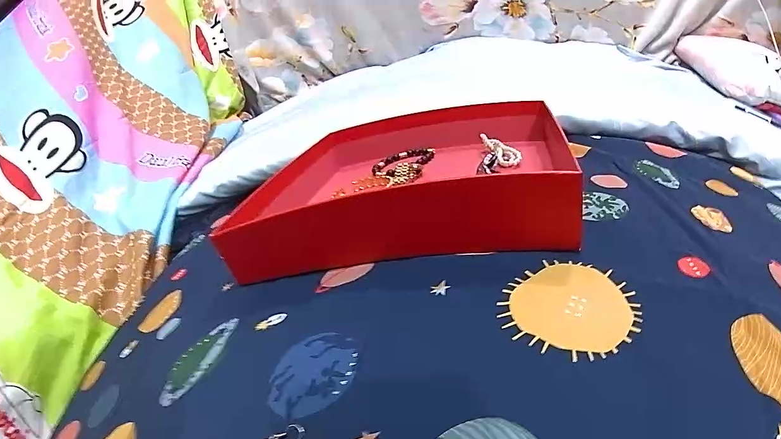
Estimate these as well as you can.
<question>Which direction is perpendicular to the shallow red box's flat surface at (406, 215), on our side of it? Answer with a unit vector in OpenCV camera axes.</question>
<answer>[-0.22, 0.50, -0.84]</answer>
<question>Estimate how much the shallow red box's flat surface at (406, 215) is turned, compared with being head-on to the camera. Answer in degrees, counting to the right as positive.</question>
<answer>-13</answer>
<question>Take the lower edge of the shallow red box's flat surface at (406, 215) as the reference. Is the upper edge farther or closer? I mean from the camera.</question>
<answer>closer</answer>
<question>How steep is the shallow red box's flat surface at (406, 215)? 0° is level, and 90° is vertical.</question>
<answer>89 degrees</answer>
